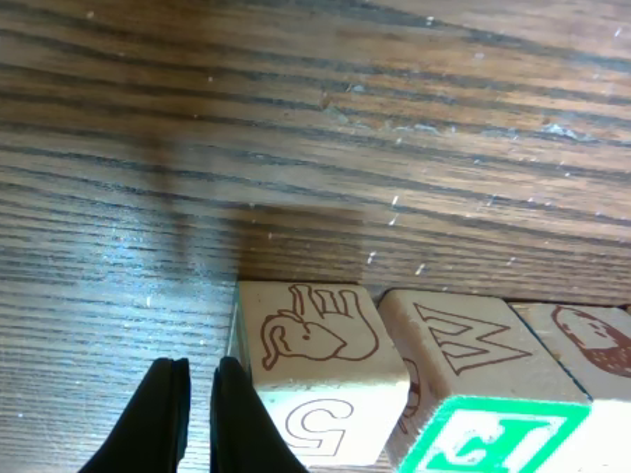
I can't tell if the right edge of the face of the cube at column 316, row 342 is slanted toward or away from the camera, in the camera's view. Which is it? away from the camera
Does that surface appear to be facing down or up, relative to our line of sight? up
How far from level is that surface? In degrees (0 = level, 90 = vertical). 89°
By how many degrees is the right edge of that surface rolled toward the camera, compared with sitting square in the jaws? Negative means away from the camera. -1
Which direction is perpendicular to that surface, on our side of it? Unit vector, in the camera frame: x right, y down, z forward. (0.19, -0.82, -0.54)
